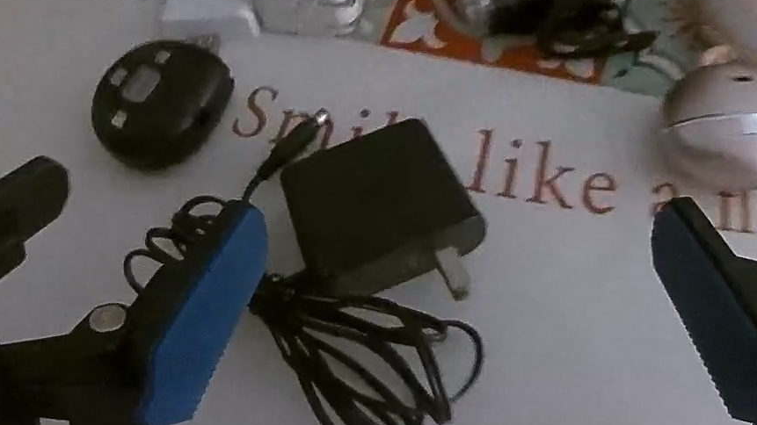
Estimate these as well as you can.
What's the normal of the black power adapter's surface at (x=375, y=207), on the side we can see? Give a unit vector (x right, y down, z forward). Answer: [-0.14, -0.39, -0.91]
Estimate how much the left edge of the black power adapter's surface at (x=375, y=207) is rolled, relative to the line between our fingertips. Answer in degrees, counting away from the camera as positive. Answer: 1
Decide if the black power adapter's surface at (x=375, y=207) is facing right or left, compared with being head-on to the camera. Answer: left
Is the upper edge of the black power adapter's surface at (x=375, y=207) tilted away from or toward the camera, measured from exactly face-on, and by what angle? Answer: away by 24°
